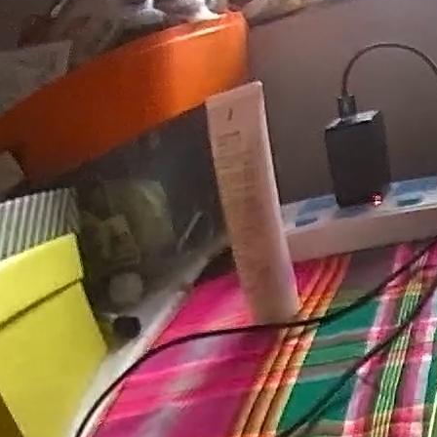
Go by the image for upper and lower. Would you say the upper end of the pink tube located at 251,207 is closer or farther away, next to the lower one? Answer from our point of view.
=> closer
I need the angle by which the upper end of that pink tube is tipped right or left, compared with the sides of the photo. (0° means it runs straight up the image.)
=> 11 deg left
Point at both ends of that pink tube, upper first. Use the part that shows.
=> 234,86 and 280,326
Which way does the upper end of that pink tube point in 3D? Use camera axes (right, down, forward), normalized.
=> x=-0.29, y=-0.94, z=-0.17
